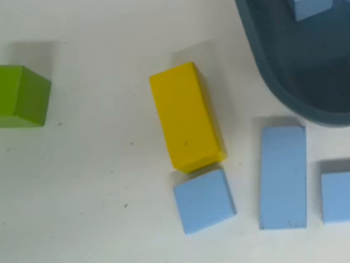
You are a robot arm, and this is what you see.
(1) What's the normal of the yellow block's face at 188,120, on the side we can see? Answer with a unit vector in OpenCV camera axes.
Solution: [-0.31, -0.22, -0.93]
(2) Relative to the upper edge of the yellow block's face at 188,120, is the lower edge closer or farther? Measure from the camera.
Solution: Closer
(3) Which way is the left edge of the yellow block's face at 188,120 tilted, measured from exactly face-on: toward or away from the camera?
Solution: Away
